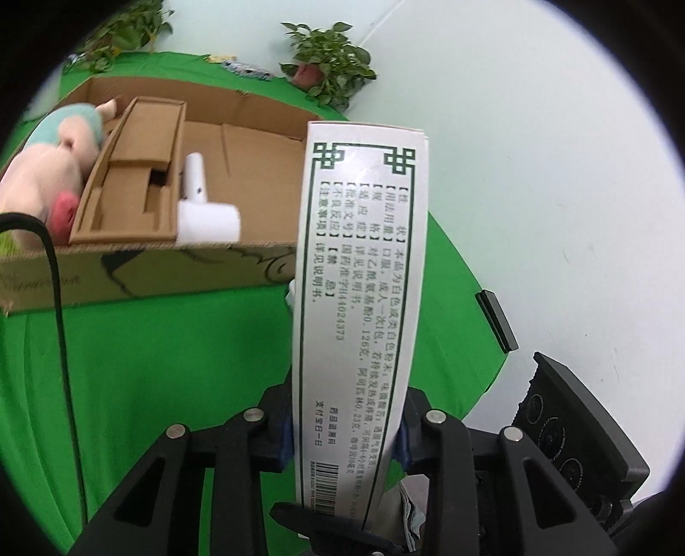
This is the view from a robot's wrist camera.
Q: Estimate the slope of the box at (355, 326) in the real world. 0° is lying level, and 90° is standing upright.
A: 39°.
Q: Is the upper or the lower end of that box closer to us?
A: The upper end.
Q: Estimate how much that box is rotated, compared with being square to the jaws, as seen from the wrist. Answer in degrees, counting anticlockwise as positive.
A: -3
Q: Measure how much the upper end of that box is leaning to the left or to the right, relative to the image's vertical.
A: 4° to the right.
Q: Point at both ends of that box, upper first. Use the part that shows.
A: (367, 123) and (338, 527)
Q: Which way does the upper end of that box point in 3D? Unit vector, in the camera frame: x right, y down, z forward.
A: x=0.06, y=-0.99, z=-0.09
